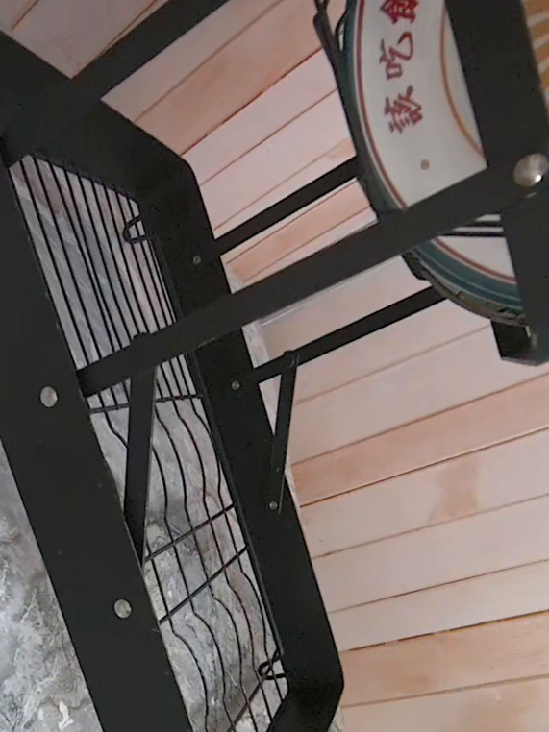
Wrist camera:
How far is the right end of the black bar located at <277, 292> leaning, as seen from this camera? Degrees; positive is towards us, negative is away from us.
13
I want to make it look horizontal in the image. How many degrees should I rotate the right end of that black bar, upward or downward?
Turn it 25° down
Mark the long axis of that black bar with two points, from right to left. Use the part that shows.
<527, 174> and <80, 385>
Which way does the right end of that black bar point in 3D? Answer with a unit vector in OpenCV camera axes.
x=0.92, y=-0.32, z=-0.24
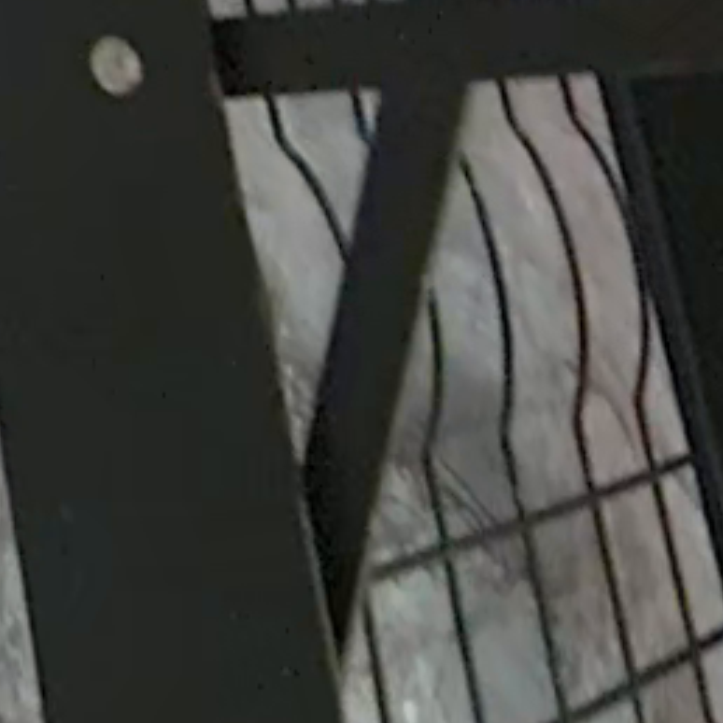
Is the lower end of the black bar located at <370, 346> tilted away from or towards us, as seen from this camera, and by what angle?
13° away
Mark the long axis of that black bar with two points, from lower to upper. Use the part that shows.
<314, 633> and <424, 71>
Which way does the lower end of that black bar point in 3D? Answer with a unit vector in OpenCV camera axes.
x=-0.25, y=0.94, z=0.23
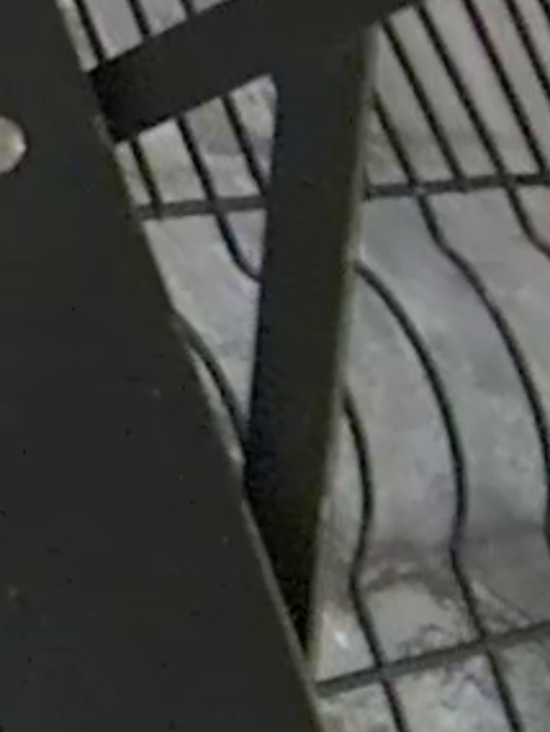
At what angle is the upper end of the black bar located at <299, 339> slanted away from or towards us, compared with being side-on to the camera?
3° towards
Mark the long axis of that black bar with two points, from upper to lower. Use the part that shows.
<323, 38> and <276, 635>
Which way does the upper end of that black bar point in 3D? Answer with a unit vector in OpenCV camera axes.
x=0.06, y=-1.00, z=-0.06
